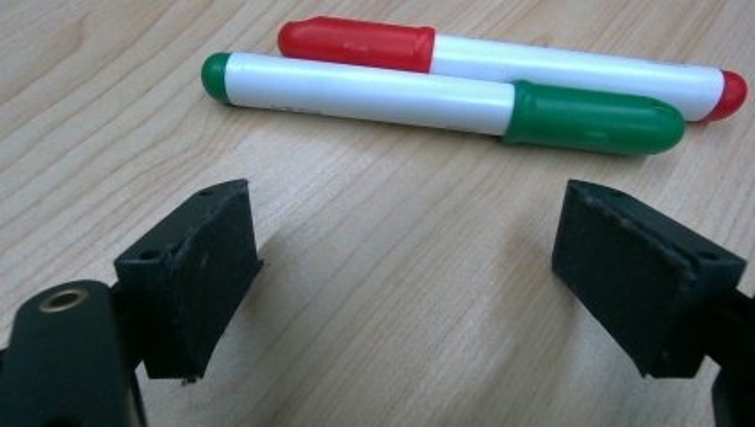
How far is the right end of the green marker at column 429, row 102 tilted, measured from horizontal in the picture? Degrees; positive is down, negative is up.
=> 7
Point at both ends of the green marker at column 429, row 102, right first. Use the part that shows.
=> column 682, row 135 and column 202, row 73
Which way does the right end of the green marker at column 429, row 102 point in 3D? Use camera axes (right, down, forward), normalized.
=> x=0.99, y=0.15, z=-0.08
